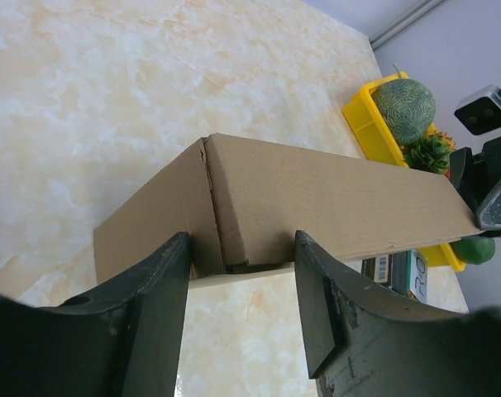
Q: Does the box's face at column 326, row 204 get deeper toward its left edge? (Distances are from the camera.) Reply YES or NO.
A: NO
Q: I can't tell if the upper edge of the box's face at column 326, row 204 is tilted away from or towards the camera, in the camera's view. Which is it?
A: Away
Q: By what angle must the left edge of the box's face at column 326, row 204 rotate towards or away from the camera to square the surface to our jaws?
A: Turn it away from the camera by 36°
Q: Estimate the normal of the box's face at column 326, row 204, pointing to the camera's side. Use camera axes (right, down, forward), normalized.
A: (0.60, -0.40, -0.70)
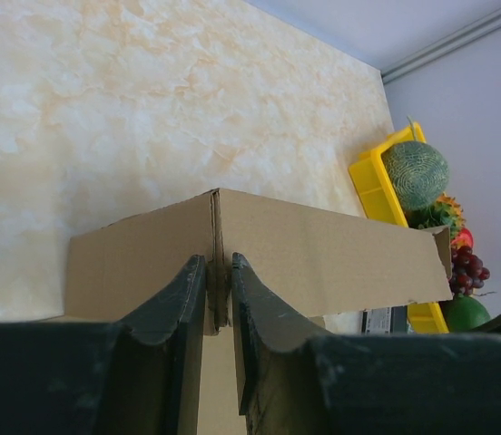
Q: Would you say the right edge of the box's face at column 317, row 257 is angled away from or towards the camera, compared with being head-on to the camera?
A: Away
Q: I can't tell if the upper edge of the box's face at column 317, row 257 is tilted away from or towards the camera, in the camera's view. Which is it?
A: Away
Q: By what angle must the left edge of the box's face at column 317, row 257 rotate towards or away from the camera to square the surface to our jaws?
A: Turn it away from the camera by 40°
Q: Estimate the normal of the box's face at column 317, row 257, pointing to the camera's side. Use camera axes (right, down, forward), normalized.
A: (0.70, -0.27, -0.66)
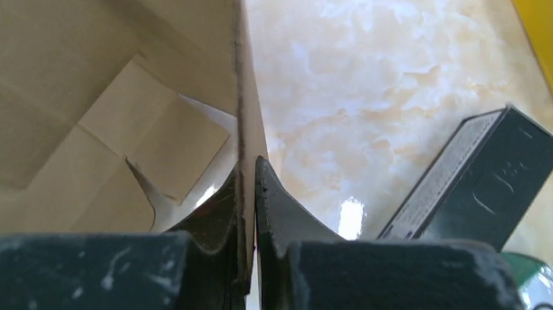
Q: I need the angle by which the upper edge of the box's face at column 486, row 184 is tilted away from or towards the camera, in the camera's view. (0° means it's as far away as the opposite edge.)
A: Away by 4°
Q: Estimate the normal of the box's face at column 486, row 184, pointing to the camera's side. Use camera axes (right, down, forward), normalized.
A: (0.01, -0.12, -0.99)
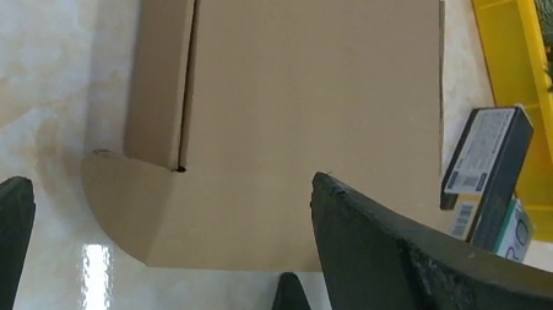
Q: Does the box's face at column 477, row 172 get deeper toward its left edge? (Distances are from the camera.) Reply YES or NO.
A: YES
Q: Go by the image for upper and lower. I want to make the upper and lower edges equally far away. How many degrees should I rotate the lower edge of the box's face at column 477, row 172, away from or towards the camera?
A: Turn it away from the camera by 41°
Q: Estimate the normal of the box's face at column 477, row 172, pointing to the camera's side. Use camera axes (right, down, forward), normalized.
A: (-0.51, -0.65, -0.56)
